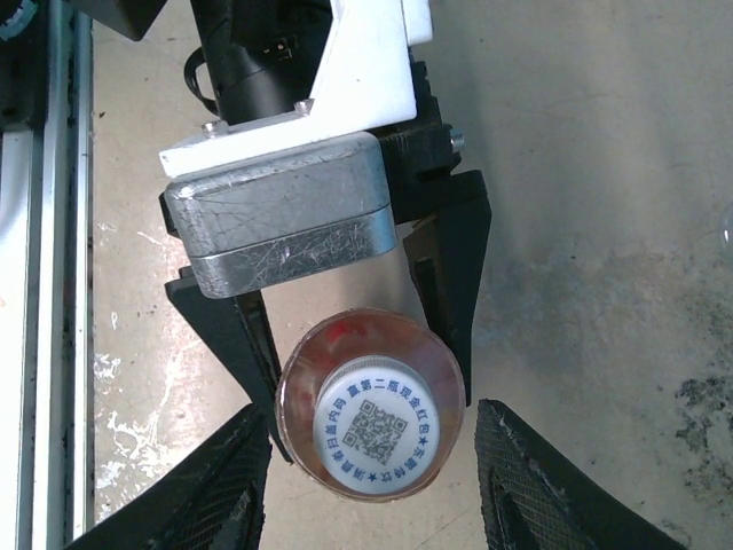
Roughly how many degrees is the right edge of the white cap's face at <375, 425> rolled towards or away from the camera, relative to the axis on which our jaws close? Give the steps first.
Normal (right, down, forward): (0.01, 0.04, -1.00)
Line between the fingertips: (1.00, -0.01, -0.02)
Result: 2 degrees away
